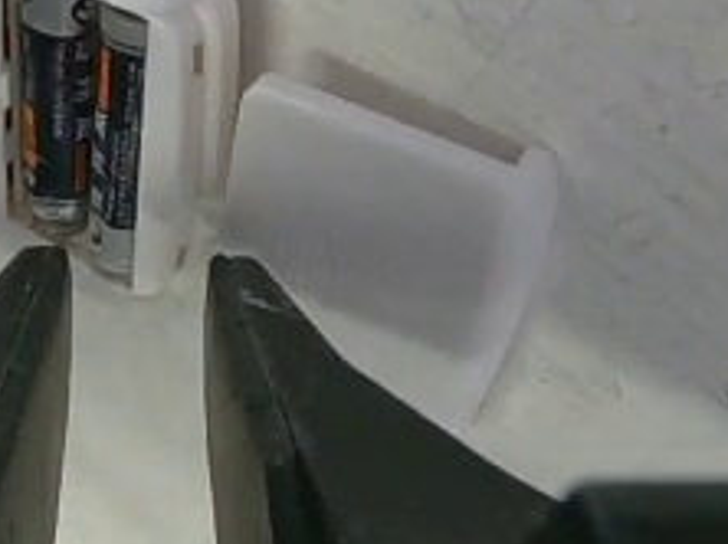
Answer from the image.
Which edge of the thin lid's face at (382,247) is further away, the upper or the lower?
lower

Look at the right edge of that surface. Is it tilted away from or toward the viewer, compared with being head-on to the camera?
toward

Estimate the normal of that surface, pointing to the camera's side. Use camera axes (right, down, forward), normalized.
x=-0.45, y=0.58, z=-0.68

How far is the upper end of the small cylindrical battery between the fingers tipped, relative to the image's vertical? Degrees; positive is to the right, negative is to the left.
3

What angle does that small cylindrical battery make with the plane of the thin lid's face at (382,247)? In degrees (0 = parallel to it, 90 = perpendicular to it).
0°

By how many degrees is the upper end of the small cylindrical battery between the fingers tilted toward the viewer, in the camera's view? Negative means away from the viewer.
41

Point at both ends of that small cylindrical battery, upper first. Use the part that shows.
(123,5) and (111,273)

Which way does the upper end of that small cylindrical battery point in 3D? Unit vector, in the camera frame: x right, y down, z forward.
x=0.16, y=-0.69, z=-0.70

